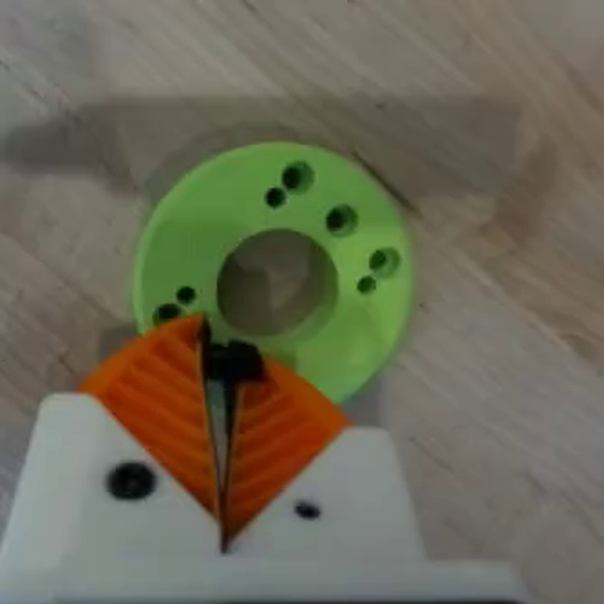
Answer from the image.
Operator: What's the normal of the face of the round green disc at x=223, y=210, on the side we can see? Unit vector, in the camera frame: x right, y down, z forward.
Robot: x=0.22, y=0.19, z=-0.96
